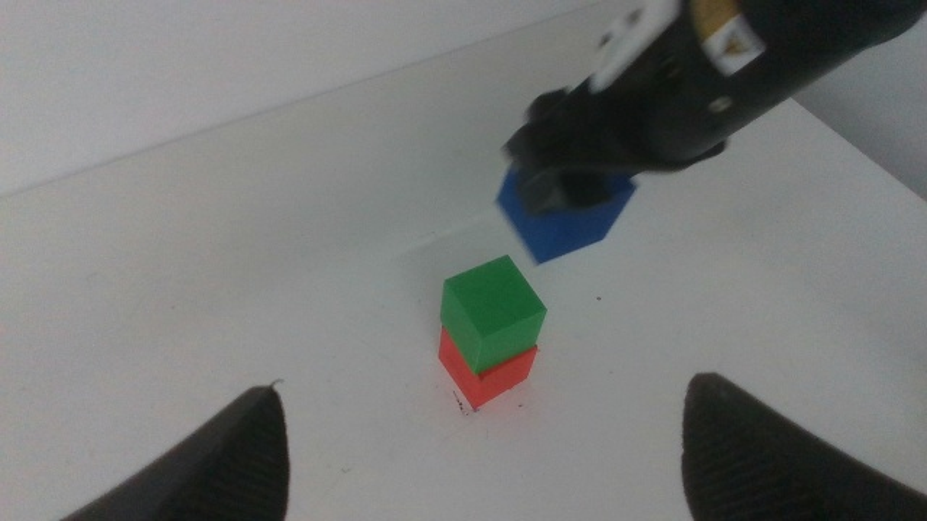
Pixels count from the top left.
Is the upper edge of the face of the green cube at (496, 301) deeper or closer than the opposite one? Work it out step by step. Normal (right, down, forward): [0.07, -0.58, -0.81]
Result: Deeper.
